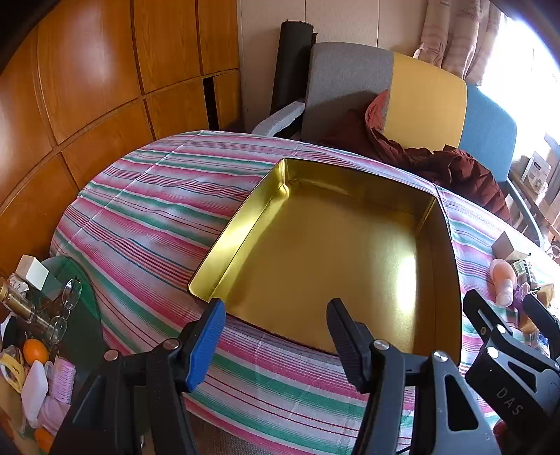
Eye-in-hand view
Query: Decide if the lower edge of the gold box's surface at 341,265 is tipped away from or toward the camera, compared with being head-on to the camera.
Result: toward the camera
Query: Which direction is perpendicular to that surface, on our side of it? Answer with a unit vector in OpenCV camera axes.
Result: [-0.02, -0.69, -0.72]
